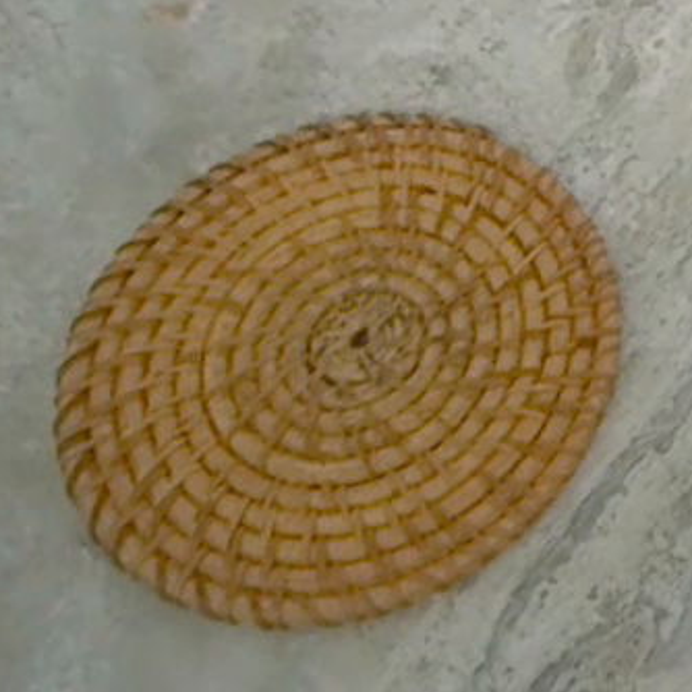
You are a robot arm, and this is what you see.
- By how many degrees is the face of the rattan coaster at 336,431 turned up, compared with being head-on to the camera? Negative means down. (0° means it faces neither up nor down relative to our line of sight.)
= 22
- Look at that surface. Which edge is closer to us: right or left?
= Right.
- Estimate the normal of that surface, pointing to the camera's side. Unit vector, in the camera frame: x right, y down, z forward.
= [-0.22, -0.40, -0.89]
